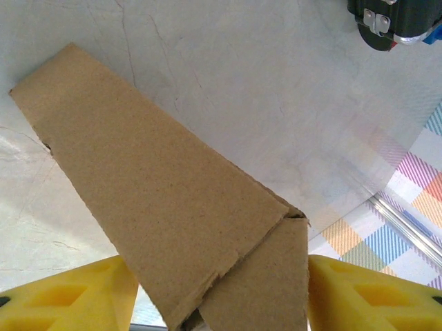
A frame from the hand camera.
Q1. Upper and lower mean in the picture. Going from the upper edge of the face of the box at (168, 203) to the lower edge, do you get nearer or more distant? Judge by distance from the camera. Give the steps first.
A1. Normal (right, down, forward): (-0.19, -0.49, -0.85)
Result: Nearer.

